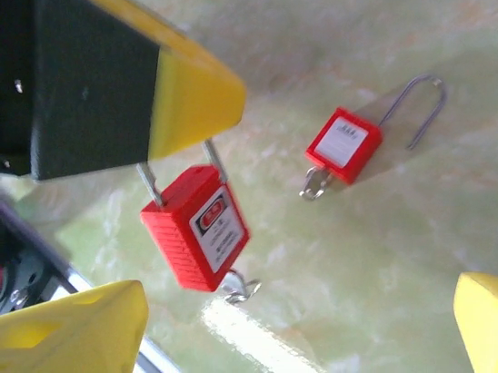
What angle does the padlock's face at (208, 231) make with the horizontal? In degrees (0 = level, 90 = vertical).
76 degrees

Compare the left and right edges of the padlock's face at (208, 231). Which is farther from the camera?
the right edge

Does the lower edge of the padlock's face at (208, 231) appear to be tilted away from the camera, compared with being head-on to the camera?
yes

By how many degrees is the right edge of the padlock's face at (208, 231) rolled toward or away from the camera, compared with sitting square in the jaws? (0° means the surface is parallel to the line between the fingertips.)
away from the camera by 52 degrees

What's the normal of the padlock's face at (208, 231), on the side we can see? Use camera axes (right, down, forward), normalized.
(0.70, 0.13, -0.71)

